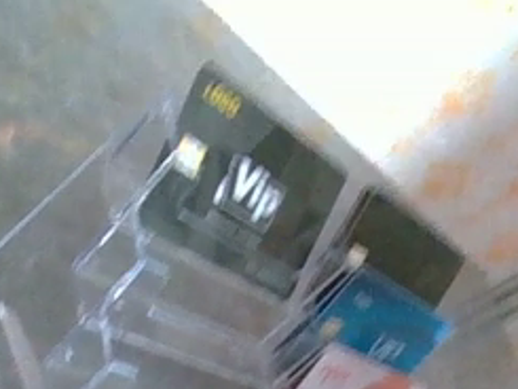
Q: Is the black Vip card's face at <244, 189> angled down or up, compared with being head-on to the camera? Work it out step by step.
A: Normal (right, down, forward): [0.70, 0.19, -0.69]
Result: Down.
